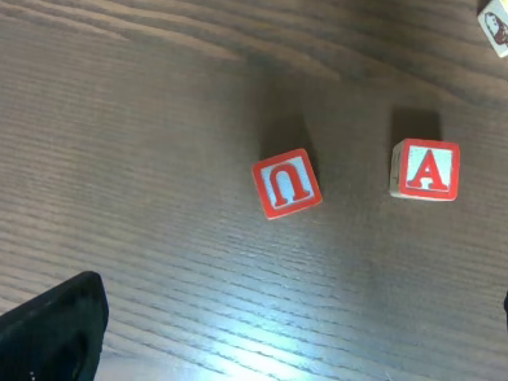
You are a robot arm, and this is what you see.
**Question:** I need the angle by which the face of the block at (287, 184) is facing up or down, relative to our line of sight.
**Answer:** 0°

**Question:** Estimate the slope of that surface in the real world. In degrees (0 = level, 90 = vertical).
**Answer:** 3°

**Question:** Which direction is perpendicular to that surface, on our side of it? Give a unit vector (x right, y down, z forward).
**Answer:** (-0.13, 0.01, -0.99)

